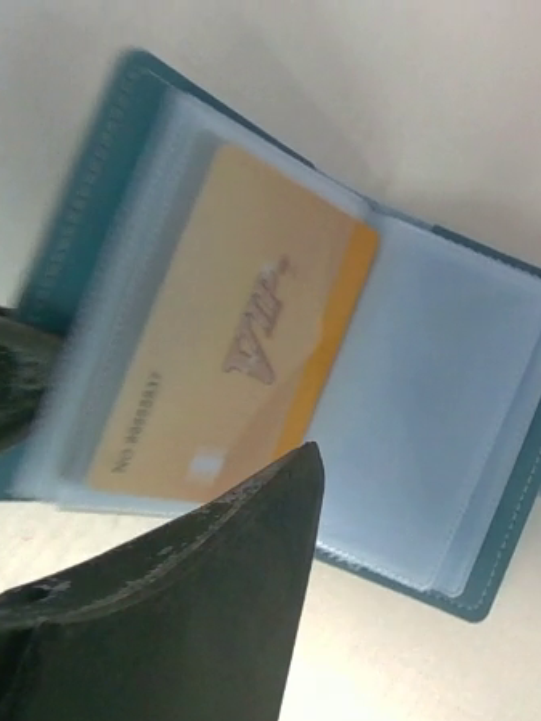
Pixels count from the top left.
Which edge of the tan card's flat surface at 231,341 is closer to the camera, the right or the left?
The left edge
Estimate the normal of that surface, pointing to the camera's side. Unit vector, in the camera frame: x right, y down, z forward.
[0.66, 0.27, -0.70]
